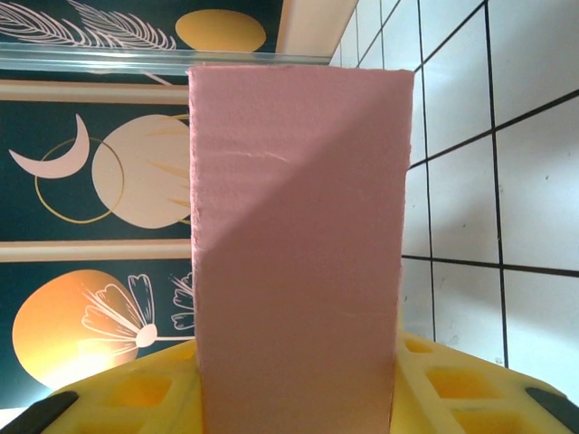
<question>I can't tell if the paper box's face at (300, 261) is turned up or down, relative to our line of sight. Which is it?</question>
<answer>down</answer>
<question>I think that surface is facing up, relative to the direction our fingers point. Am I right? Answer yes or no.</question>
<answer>yes</answer>
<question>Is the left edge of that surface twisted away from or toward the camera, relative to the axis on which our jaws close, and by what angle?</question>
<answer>toward the camera by 3 degrees</answer>
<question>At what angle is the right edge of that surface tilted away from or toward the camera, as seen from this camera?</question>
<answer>away from the camera by 4 degrees</answer>
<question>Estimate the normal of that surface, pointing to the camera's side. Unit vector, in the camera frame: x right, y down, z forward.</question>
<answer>(0.03, 0.15, -0.99)</answer>
